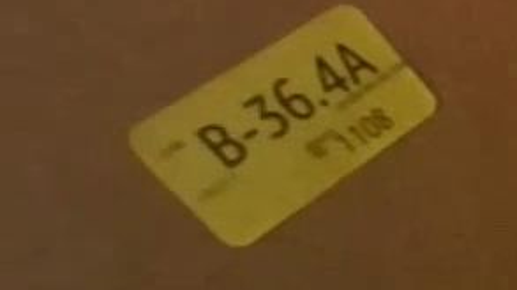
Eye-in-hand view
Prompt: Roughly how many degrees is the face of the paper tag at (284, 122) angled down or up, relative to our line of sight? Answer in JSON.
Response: {"direction": "up", "degrees": 14}

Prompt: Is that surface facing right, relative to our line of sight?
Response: yes

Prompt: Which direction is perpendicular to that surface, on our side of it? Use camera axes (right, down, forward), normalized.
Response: x=0.34, y=-0.21, z=-0.92

